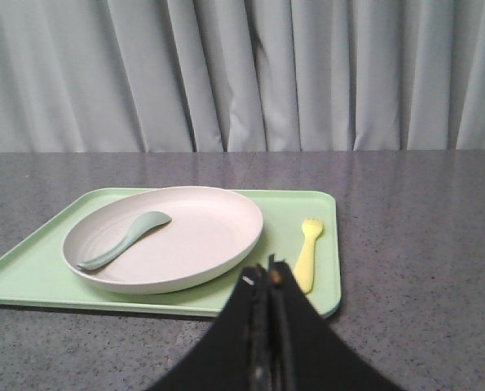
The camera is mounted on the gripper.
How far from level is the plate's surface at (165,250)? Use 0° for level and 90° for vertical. 3 deg
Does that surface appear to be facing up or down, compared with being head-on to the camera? Up
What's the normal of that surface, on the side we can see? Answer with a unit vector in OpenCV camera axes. x=-0.04, y=-0.89, z=-0.45
